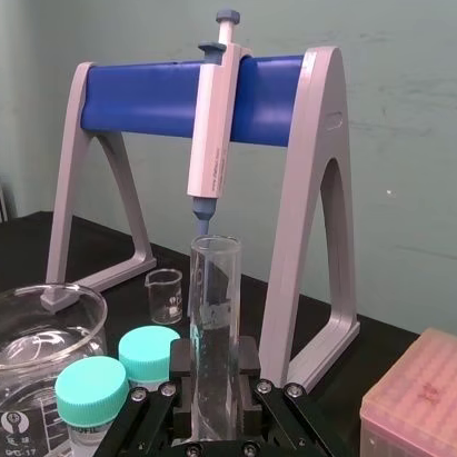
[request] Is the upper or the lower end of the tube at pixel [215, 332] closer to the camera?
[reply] Upper.
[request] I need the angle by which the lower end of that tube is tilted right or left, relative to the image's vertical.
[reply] Left by 1 degree.
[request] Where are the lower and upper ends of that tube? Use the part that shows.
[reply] [214, 440] and [216, 236]
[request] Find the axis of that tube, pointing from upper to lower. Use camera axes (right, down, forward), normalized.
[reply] x=-0.01, y=0.98, z=0.21
